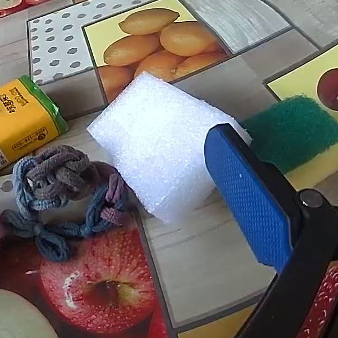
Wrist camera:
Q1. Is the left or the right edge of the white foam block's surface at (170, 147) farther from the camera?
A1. Left.

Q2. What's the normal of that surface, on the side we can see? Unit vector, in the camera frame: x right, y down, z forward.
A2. (-0.55, -0.46, -0.70)

